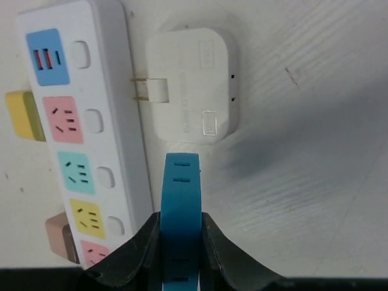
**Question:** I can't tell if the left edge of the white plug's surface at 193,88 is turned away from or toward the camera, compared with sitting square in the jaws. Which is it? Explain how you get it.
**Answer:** Normal (right, down, forward): x=-0.45, y=0.30, z=-0.84
Line between the fingertips: x=1.00, y=0.00, z=0.03
Result: Away from the camera

